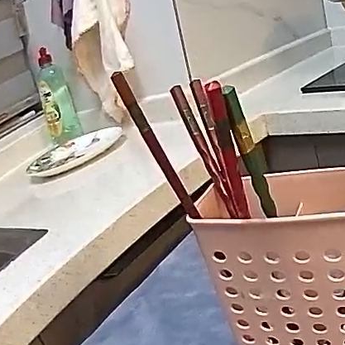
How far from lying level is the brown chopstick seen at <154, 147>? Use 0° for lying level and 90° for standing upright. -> 78 deg.
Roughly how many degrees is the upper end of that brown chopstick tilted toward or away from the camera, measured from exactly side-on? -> Toward by 12 deg.
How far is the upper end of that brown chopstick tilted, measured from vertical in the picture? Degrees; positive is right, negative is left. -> -29
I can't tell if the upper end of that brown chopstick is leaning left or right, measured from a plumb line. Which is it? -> Left.
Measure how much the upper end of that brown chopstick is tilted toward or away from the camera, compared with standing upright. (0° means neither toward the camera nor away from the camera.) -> Away by 3 deg.
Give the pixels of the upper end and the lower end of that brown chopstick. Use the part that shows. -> <115, 73> and <197, 220>
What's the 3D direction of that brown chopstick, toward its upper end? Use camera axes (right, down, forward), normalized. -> [-0.50, -0.83, -0.26]
